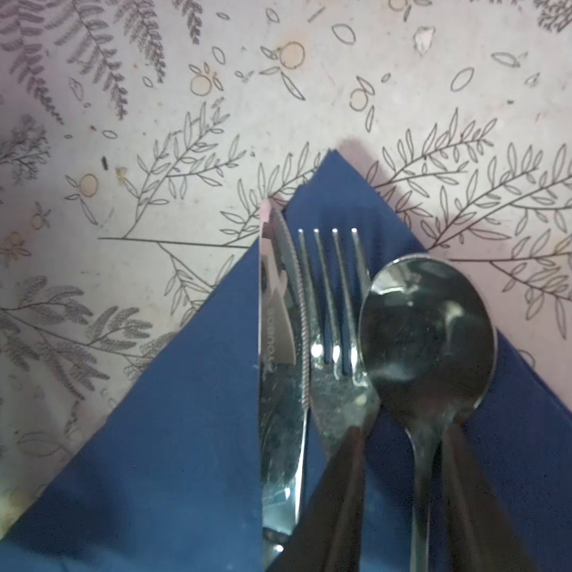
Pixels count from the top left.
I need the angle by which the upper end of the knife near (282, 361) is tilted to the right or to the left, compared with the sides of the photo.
to the left by 1 degree
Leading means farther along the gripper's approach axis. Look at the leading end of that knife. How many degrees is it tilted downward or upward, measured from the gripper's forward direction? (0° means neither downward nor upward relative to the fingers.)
upward by 62 degrees
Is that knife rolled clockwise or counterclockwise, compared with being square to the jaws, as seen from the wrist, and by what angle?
counterclockwise by 1 degree
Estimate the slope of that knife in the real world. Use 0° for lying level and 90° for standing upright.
0 degrees
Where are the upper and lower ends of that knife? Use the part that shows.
(280, 200) and (285, 563)
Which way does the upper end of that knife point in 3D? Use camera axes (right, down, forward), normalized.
(-0.03, -1.00, -0.07)
